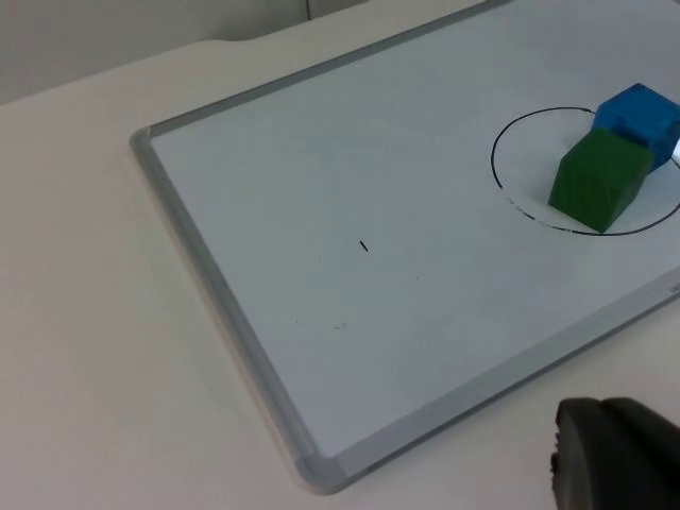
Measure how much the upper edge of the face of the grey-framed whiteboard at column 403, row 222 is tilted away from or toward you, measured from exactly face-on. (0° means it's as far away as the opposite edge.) away from me by 43°
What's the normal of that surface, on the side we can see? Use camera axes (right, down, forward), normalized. x=-0.07, y=-0.65, z=-0.76
